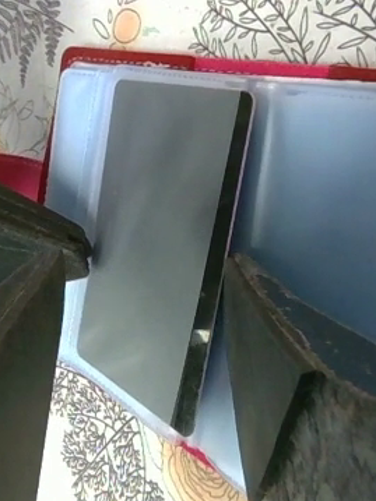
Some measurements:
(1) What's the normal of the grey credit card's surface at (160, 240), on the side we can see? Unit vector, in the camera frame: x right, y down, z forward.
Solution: [-0.68, 0.02, -0.73]
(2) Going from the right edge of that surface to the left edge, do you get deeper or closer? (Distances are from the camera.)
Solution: Deeper
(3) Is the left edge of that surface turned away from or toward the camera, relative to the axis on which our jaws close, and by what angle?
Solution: Away from the camera by 47°
